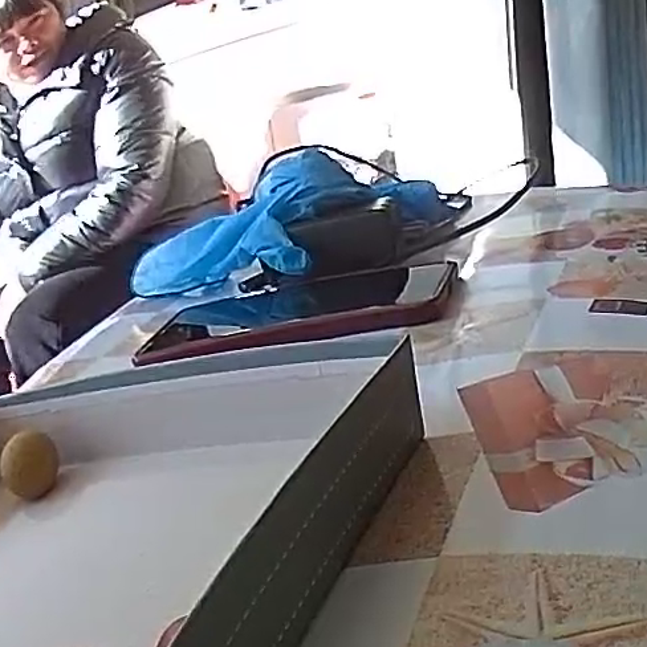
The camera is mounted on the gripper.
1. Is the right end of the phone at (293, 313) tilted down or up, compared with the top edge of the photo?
Up.
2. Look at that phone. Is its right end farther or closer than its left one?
Closer.
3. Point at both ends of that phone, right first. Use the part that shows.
(458, 291) and (131, 348)
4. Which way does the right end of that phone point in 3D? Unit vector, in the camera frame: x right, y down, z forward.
x=0.94, y=-0.11, z=-0.33
